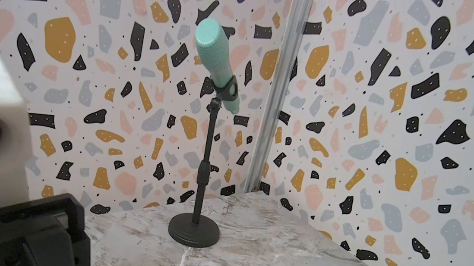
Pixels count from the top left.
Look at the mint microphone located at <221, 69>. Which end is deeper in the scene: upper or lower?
Lower.
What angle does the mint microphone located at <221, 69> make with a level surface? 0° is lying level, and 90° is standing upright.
32°.
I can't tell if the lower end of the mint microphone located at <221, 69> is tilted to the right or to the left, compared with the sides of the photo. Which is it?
Right.
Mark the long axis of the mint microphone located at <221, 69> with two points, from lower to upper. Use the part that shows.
<235, 114> and <205, 18>
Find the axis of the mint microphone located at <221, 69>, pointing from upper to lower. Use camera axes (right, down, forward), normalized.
x=0.16, y=0.38, z=0.91
